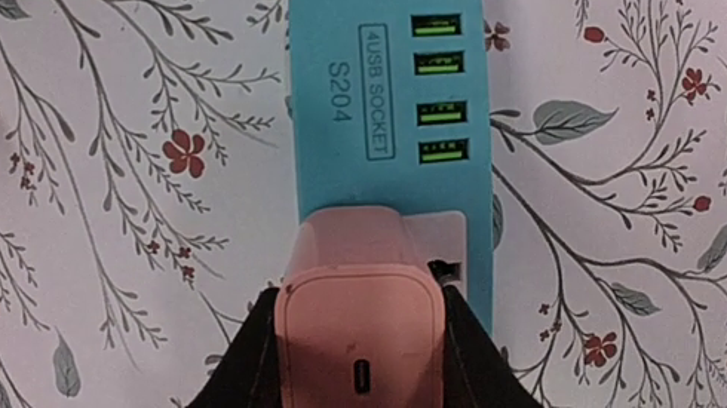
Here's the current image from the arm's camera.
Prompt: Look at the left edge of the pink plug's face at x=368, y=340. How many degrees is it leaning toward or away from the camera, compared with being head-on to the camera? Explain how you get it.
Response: Normal (right, down, forward): x=0.06, y=0.21, z=-0.98
Result: 4 deg toward the camera.

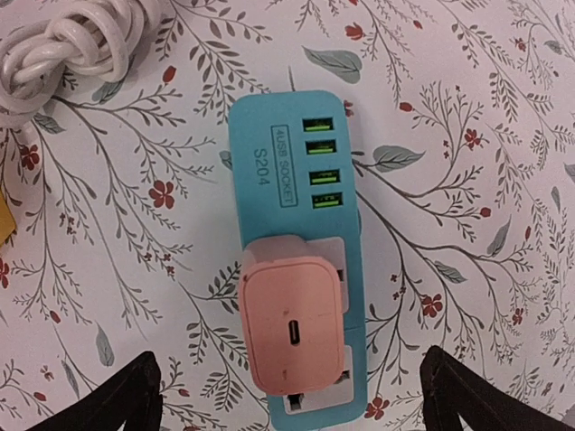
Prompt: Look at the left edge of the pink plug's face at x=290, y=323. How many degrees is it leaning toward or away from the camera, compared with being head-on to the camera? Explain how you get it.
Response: Normal (right, down, forward): x=0.12, y=0.06, z=-0.99
Result: 8 deg toward the camera.

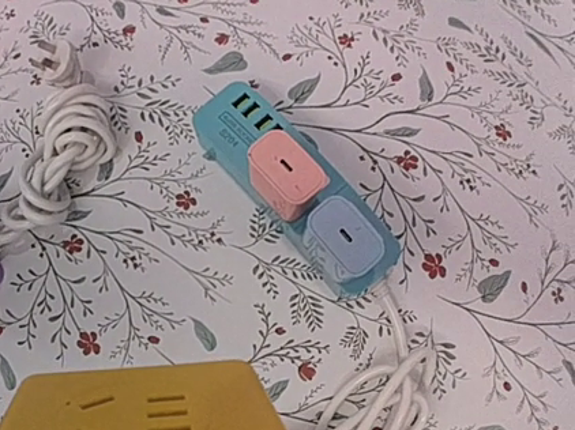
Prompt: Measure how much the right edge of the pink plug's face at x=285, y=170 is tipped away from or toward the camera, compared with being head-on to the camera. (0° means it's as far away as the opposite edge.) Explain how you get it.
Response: Normal (right, down, forward): x=0.04, y=-0.23, z=-0.97
Result: 2 deg away from the camera.

